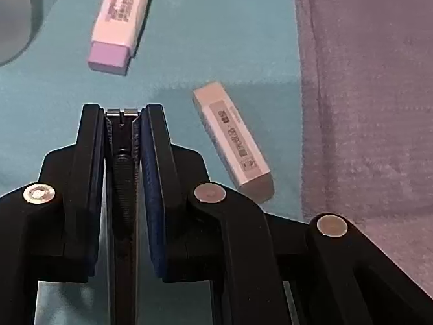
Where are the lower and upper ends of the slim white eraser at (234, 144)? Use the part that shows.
(264, 203) and (204, 84)

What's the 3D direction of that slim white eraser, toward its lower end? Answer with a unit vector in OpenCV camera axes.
(0.42, 0.87, -0.25)

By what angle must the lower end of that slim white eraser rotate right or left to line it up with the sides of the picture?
Turn it left by 27°

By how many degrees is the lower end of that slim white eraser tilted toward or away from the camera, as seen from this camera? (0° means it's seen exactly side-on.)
Toward the camera by 16°

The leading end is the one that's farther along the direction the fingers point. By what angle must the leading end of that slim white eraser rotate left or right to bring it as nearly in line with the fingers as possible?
Turn it right by 21°

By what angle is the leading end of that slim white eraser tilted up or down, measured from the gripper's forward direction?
Up by 33°

